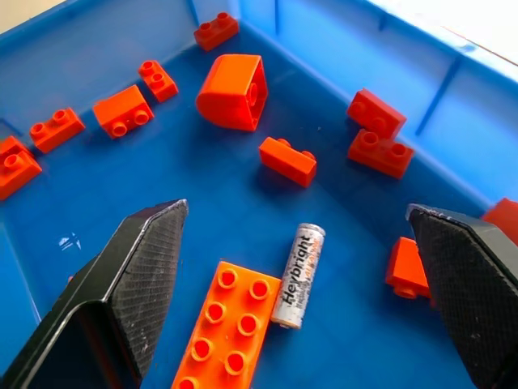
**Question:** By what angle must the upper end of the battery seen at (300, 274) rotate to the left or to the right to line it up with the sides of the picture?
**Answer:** turn it left by 16°

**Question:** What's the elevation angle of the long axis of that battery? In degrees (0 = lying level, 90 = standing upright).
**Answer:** 2°

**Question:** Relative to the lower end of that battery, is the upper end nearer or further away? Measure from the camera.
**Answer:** further away

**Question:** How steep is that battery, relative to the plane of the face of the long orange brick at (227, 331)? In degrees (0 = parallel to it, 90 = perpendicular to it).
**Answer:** 1°

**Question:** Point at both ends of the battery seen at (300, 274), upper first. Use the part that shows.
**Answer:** (314, 224) and (284, 326)

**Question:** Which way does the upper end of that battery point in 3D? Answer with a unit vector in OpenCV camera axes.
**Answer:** x=0.32, y=-0.87, z=0.36

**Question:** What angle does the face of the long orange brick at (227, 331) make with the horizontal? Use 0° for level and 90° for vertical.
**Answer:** 1°

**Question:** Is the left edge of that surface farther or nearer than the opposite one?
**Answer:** farther

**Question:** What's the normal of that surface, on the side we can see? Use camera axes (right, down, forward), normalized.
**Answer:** x=-0.08, y=-0.43, z=-0.90

